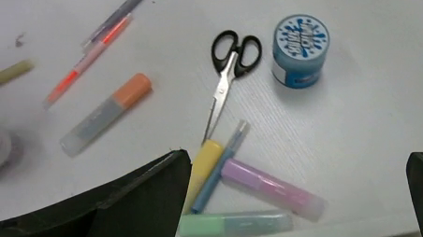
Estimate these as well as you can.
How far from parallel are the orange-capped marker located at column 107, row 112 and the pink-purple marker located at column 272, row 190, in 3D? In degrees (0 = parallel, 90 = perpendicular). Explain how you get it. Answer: Ends: right column 147, row 78; left column 64, row 150
Axis, left to right (right, down, forward): [0.71, -0.70, 0.07]
Other ends: right column 322, row 213; left column 223, row 166
Other axis, left to right: [0.88, 0.43, -0.22]
Result: 72°
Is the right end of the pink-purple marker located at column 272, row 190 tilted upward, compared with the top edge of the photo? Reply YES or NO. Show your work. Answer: Ends: right column 322, row 213; left column 223, row 166
Result: NO
